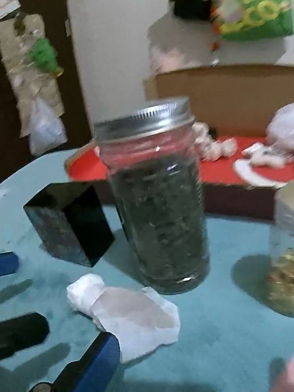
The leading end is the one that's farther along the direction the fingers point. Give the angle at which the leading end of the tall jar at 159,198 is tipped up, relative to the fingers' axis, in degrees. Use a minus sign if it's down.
-61

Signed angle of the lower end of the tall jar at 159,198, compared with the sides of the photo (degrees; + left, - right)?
-13

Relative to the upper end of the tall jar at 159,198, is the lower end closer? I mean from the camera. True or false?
false

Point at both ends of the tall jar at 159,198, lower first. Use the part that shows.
181,291 and 140,104

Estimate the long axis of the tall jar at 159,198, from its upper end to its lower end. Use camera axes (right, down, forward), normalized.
x=0.23, y=0.87, z=0.44

